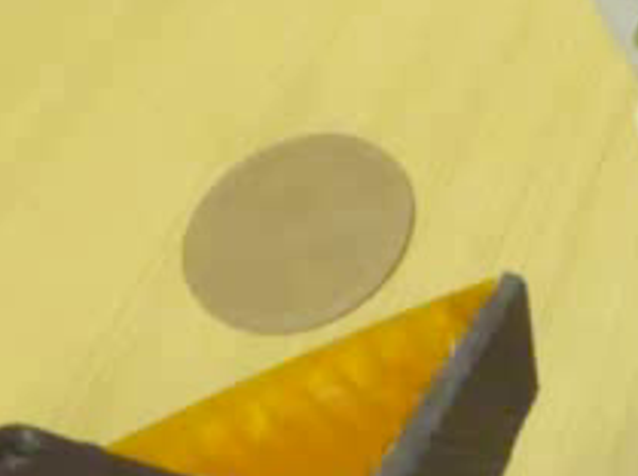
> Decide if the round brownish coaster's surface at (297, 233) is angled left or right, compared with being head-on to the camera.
Left
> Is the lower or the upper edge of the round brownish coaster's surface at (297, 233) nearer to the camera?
The lower edge
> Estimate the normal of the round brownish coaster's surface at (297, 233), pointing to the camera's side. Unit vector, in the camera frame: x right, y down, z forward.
[-0.47, -0.50, -0.72]
